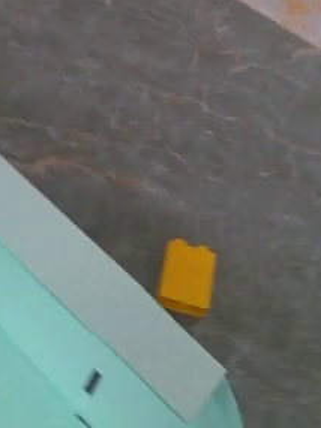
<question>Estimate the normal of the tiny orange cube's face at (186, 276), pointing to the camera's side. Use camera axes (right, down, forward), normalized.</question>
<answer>x=0.19, y=-0.48, z=-0.86</answer>
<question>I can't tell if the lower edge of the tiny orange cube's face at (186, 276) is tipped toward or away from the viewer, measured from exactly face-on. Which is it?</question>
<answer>Toward</answer>
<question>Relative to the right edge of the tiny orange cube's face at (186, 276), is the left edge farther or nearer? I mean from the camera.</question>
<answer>Nearer</answer>
